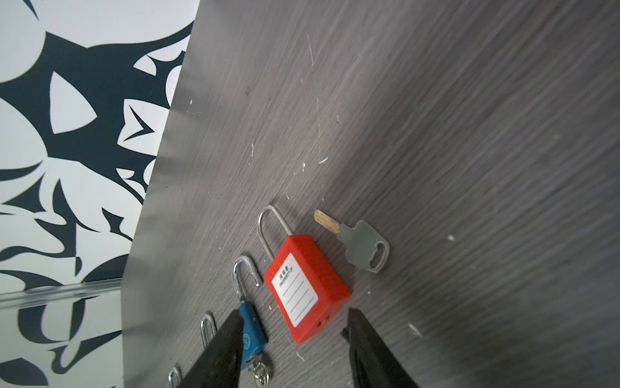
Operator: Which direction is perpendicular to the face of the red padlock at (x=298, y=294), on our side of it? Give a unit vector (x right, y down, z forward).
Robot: (-0.67, -0.09, -0.74)
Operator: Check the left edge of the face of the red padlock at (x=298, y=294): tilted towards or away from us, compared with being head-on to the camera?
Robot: away
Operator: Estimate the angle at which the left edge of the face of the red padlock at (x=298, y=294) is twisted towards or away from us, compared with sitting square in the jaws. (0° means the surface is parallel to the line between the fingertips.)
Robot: 46 degrees away
